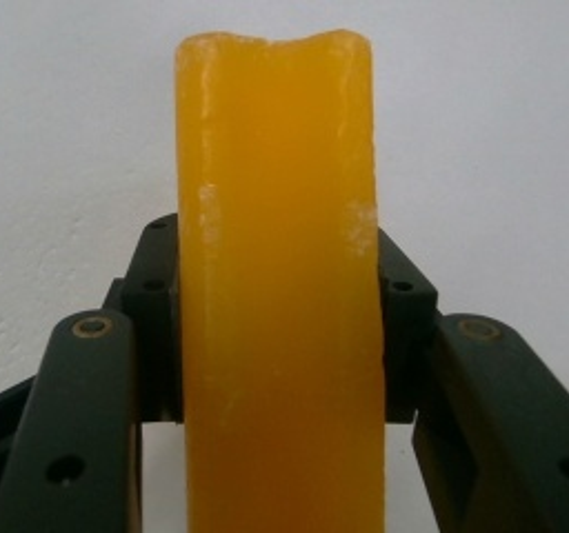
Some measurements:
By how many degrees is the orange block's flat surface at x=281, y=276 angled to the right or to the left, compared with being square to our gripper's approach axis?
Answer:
Right by 2°.
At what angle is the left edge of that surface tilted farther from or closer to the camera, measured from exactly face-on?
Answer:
Closer by 8°.
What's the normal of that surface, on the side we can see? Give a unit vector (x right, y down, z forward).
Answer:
[0.14, -0.02, -0.99]
